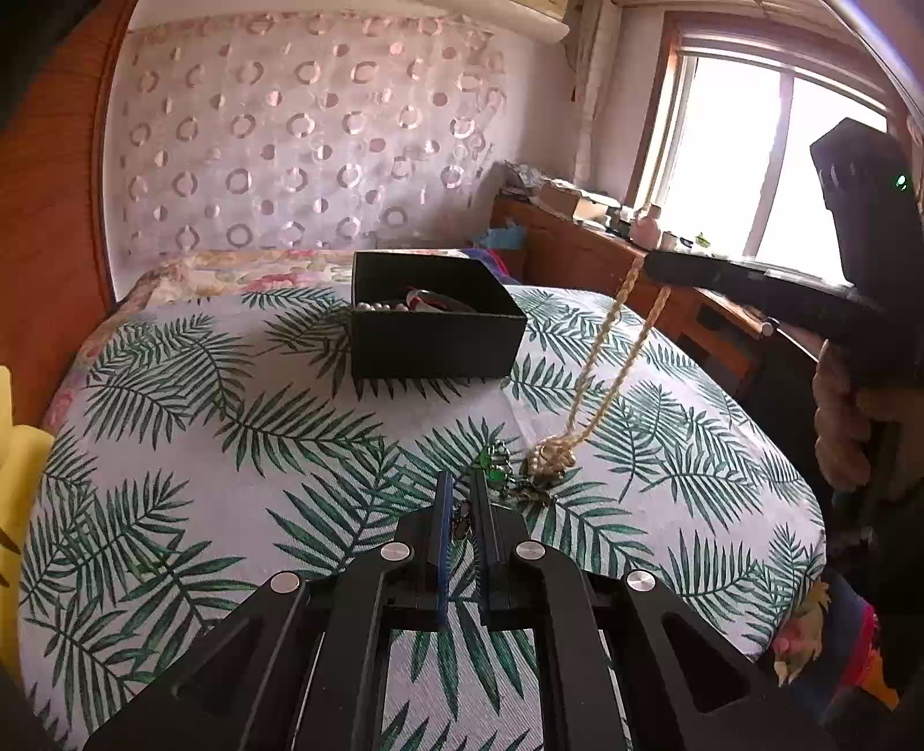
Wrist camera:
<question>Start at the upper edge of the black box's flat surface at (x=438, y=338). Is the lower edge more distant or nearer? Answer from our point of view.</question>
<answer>More distant</answer>
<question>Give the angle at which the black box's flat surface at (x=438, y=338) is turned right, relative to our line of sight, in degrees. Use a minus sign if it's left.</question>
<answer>14</answer>
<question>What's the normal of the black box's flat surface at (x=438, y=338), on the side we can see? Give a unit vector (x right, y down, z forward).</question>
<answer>[0.25, 0.61, -0.75]</answer>
